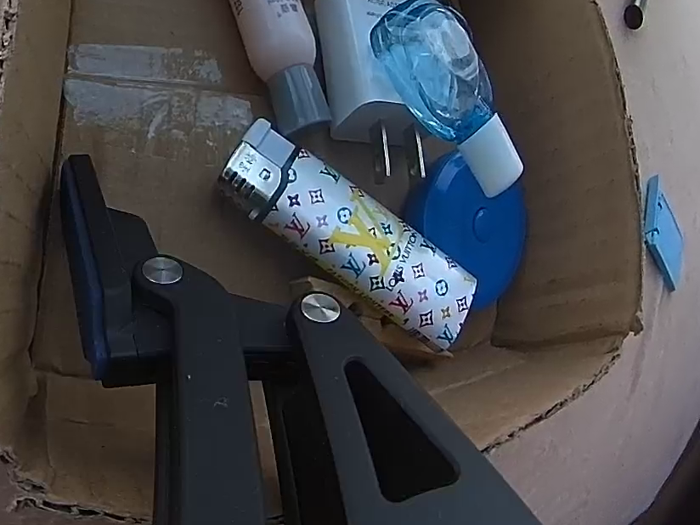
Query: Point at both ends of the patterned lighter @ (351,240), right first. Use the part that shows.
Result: (460,333) and (236,147)
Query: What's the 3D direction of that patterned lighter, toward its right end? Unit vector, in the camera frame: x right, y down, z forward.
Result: (0.76, 0.61, 0.23)
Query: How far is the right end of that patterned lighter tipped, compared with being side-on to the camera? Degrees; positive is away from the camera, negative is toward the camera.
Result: 13
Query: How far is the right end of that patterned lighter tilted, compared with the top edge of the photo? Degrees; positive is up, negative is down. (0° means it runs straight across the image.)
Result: -40
